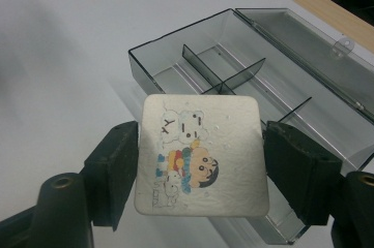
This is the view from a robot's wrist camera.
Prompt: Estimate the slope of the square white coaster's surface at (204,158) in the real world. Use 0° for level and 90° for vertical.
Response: 10°.

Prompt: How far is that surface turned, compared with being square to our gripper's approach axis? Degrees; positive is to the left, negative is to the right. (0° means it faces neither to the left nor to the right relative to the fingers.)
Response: 0

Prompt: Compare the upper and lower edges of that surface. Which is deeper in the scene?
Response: Upper.

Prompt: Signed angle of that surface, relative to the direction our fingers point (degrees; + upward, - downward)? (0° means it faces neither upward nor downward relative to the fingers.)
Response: 38

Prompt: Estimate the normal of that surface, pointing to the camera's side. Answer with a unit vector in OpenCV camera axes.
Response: (0.02, -0.35, -0.94)

